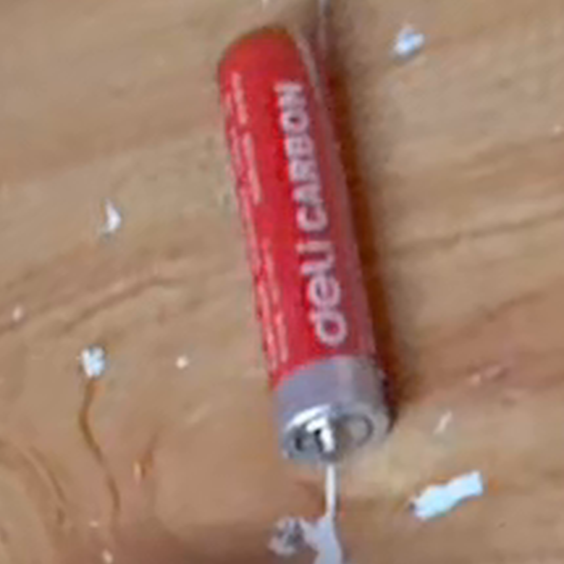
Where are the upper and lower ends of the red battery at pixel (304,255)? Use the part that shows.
(259,28) and (345,463)
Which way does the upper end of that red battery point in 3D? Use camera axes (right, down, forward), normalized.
x=-0.19, y=-0.85, z=0.49
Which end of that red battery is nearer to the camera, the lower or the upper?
The lower end
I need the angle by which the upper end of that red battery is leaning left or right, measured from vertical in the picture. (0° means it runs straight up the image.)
Left by 11°
